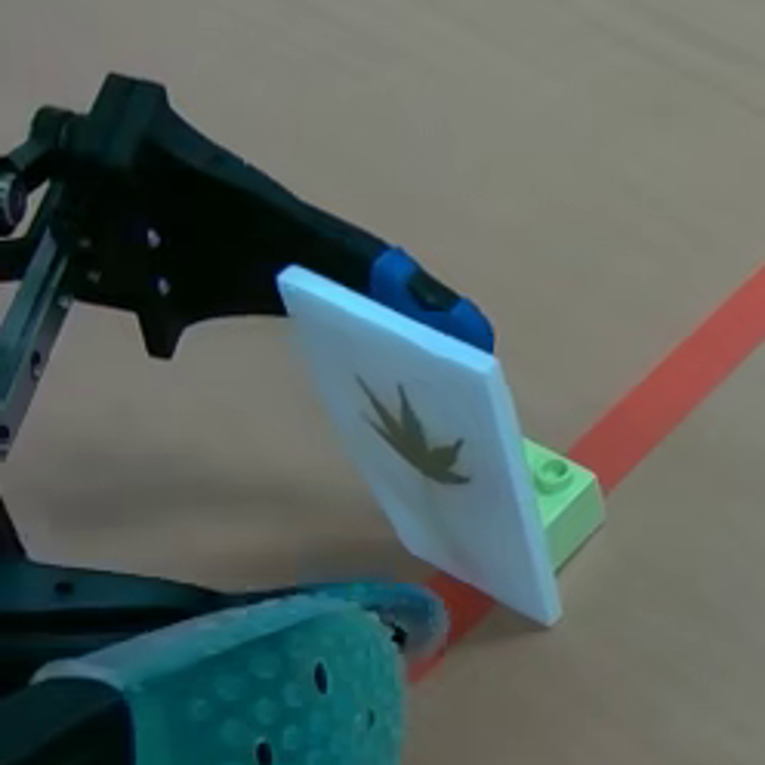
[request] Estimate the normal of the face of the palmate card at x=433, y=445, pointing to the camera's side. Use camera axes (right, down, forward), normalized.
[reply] (-0.66, 0.63, -0.42)
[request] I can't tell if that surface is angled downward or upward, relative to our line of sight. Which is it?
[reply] downward
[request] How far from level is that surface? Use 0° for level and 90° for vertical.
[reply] 87 deg
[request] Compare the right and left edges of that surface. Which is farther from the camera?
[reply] the left edge
